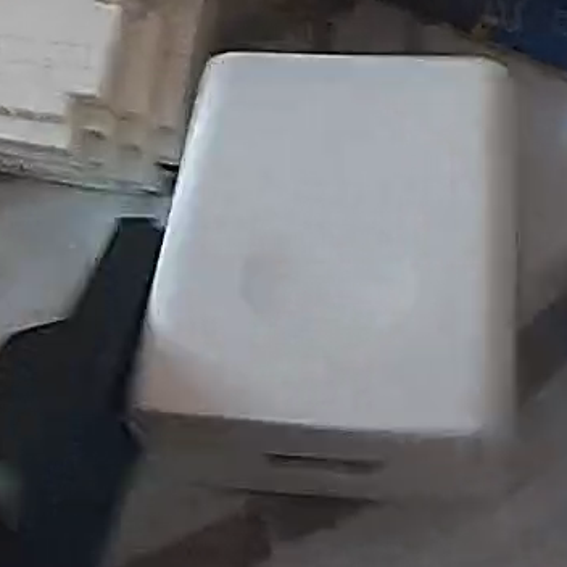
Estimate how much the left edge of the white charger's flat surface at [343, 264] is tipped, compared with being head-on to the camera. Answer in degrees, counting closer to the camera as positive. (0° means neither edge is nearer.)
-5
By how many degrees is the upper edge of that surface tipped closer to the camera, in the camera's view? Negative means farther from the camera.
-33
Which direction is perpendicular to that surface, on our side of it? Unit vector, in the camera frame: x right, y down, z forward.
x=-0.11, y=-0.53, z=-0.84
